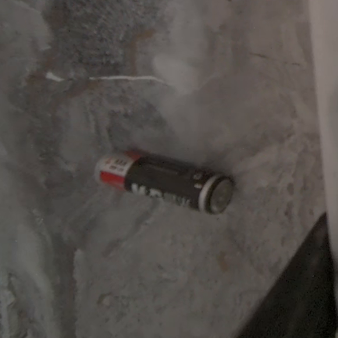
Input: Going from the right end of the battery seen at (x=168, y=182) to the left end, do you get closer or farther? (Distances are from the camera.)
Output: Farther.
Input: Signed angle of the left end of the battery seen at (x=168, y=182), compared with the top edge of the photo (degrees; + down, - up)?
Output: -16
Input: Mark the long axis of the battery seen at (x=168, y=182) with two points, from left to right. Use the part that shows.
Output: (x=98, y=162) and (x=230, y=199)
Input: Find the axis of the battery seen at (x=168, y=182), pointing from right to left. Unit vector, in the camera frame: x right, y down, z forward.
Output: (-0.70, -0.28, 0.66)
